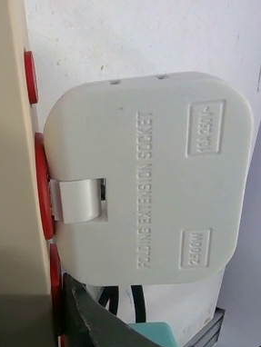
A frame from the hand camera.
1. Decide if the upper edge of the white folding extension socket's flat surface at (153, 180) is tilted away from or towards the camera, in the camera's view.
towards the camera
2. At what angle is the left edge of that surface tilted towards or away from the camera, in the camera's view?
towards the camera by 11 deg
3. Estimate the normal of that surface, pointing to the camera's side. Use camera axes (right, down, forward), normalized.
(0.12, 0.34, -0.93)
